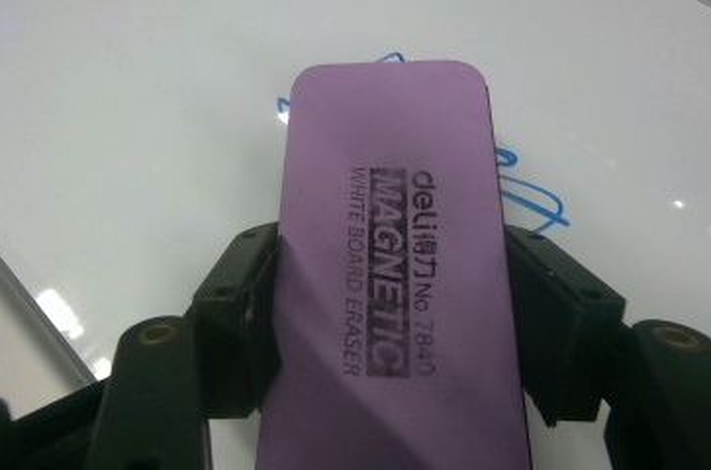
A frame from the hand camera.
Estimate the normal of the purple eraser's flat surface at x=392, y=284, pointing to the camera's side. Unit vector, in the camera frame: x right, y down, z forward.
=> (-0.05, -0.28, -0.96)
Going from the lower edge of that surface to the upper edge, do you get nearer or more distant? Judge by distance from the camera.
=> more distant
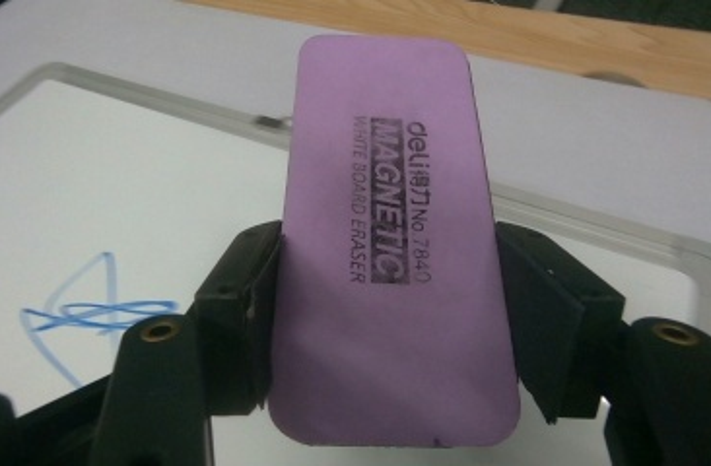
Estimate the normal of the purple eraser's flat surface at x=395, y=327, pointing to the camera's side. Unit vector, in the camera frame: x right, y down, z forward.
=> (0.02, -0.18, -0.98)
